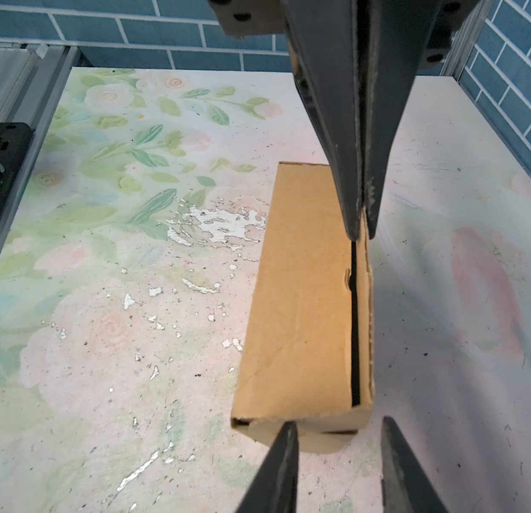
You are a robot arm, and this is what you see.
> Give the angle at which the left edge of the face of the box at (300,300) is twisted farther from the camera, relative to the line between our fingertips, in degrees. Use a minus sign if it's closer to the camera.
1
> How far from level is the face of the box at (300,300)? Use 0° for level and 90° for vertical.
9°
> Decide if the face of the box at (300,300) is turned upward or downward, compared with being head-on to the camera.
Up
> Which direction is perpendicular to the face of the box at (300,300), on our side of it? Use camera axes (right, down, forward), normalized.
x=-0.21, y=-0.53, z=-0.83
